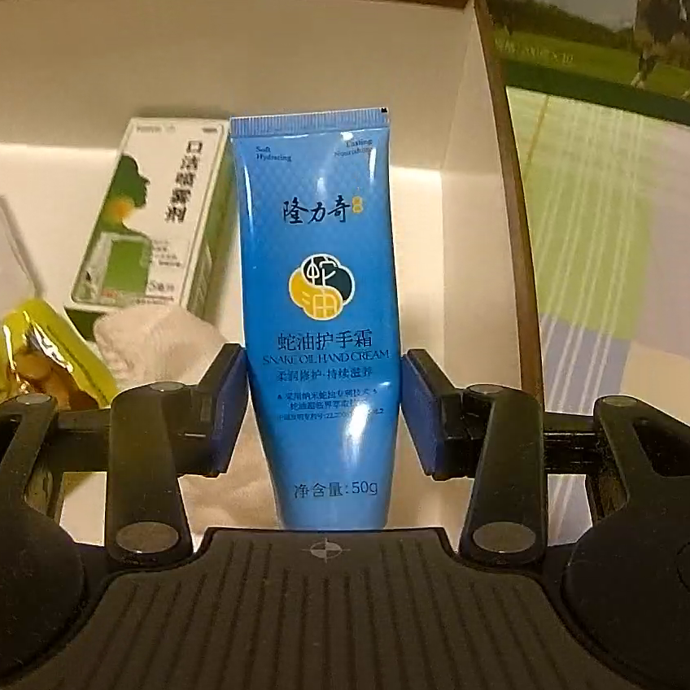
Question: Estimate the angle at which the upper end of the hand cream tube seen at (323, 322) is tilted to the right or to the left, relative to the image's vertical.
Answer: 4 degrees to the left

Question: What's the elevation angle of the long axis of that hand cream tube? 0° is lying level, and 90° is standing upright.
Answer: 26 degrees

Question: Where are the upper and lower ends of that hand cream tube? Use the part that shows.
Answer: (308, 112) and (338, 531)

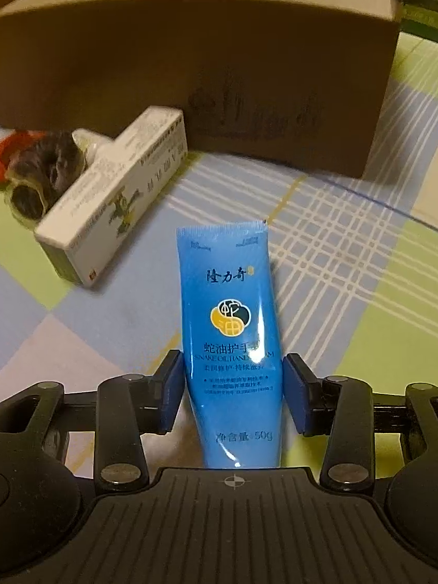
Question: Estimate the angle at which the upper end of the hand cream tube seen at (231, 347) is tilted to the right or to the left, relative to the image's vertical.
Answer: 4 degrees to the left

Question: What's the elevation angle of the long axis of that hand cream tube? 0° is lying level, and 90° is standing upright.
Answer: 7 degrees

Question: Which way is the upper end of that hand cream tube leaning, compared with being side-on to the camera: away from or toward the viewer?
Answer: Away from the viewer

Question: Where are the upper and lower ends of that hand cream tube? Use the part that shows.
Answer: (223, 224) and (240, 470)

